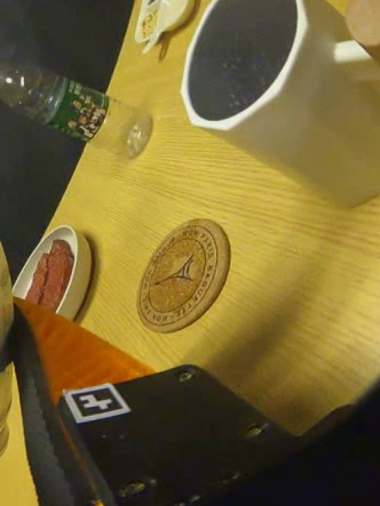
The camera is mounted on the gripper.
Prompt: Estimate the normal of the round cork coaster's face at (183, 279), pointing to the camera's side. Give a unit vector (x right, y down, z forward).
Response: [-0.71, -0.32, -0.63]

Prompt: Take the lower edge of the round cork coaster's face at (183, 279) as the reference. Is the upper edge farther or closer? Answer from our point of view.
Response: Farther

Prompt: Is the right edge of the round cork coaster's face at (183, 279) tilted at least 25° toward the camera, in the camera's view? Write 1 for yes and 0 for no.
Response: 1

